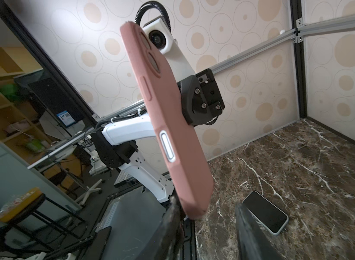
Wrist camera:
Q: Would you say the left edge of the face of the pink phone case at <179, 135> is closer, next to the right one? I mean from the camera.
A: Yes
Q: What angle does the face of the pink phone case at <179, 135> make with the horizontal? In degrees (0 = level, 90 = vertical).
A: 86°
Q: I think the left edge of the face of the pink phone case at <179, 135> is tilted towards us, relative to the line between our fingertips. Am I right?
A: Yes
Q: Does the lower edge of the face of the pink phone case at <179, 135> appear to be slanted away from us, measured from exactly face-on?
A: No
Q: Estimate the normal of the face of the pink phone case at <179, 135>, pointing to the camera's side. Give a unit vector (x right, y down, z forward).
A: x=0.85, y=-0.40, z=-0.34
